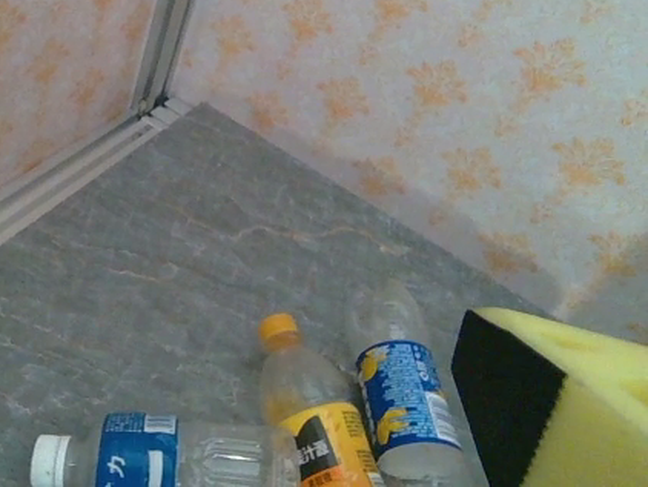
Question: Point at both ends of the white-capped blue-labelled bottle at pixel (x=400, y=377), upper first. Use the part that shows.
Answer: (x=379, y=282) and (x=424, y=484)

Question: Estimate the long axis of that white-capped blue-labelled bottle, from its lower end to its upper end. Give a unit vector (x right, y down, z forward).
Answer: (-0.08, -0.73, 0.68)

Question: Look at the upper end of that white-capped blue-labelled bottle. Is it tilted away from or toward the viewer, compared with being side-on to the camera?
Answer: away from the viewer

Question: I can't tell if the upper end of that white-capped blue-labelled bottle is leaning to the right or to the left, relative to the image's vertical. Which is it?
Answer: to the left

